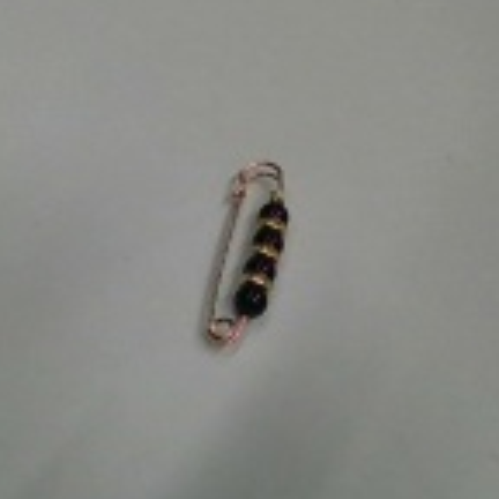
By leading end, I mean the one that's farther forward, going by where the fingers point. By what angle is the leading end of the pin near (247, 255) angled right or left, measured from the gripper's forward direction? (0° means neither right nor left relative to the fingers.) 16 degrees right
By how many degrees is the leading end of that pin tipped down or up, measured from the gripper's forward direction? 30 degrees up
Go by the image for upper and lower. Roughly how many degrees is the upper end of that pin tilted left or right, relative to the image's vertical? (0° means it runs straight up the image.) 13 degrees right
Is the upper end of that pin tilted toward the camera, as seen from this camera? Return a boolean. False
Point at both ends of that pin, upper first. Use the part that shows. (268, 163) and (226, 349)
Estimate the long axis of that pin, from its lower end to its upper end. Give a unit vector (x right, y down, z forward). (0.17, -0.75, 0.64)
